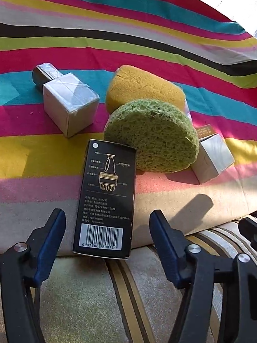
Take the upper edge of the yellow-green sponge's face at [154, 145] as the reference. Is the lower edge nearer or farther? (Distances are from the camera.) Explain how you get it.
Normal (right, down, forward): x=-0.27, y=0.82, z=-0.50
Result: farther

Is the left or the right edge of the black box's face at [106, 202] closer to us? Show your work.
Normal (right, down, forward): x=0.31, y=-0.37, z=-0.87
Result: left

